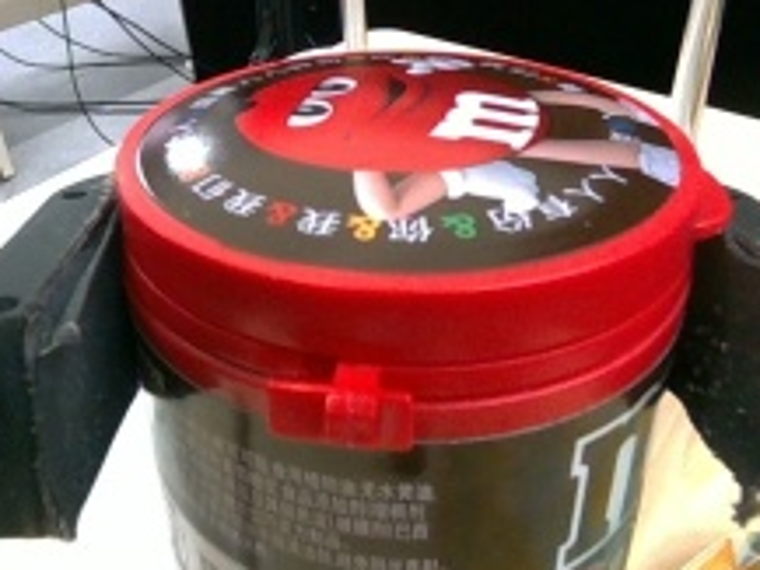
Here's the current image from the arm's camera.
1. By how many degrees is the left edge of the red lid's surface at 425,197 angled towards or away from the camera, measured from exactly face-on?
5° towards the camera
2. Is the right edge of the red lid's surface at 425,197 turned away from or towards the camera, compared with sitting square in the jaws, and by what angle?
1° towards the camera
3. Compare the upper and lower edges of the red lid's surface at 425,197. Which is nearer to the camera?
The lower edge
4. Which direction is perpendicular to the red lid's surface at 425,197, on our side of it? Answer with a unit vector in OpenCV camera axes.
[0.02, -0.79, -0.62]
